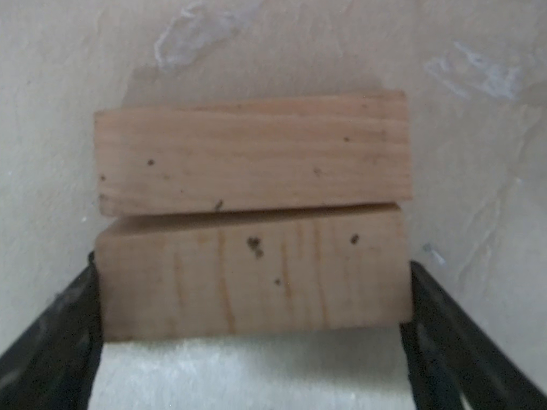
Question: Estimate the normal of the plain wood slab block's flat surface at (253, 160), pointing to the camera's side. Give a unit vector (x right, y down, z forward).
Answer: [-0.01, 0.30, -0.95]

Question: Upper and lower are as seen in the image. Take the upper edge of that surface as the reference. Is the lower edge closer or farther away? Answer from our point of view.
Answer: farther away

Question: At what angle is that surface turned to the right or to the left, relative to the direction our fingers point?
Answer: 5° to the left

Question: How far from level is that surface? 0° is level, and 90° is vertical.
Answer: 0°

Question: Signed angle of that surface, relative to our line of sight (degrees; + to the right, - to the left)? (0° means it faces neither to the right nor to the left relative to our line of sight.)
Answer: -4

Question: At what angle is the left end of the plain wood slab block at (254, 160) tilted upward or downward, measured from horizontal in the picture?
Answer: 2° downward

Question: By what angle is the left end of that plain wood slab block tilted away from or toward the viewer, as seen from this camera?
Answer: 4° away from the viewer

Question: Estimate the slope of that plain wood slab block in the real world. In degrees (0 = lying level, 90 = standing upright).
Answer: 0°

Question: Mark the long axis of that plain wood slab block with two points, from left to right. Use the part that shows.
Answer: (94, 166) and (414, 155)

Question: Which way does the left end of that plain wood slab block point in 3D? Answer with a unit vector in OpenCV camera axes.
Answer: [-1.00, 0.03, 0.02]

